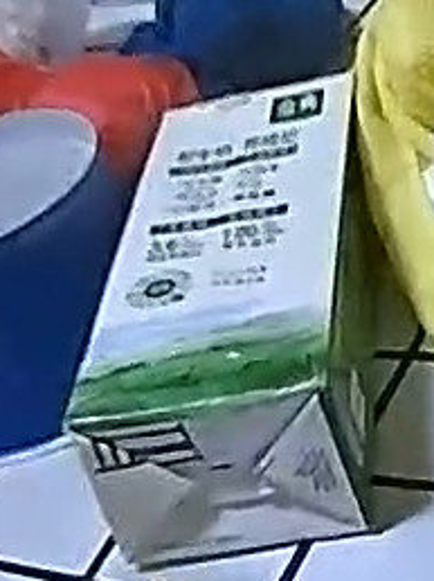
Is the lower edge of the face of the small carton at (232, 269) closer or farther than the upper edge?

Closer

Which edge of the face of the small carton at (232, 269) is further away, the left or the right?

Left

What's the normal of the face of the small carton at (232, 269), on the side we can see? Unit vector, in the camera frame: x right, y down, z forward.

x=-0.27, y=-0.81, z=-0.52

